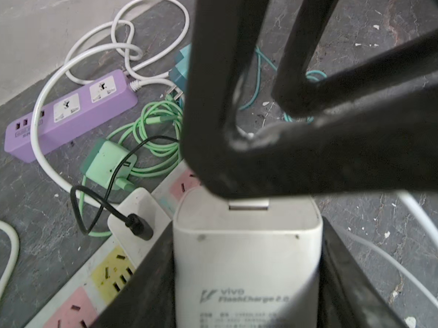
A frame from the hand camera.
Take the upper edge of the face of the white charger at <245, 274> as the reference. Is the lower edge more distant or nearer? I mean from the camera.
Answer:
more distant
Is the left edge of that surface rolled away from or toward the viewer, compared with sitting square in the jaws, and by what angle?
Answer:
0 degrees
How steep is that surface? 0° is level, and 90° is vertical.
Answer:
44 degrees
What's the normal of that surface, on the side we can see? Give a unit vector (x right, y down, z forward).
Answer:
[-0.10, 0.34, -0.94]
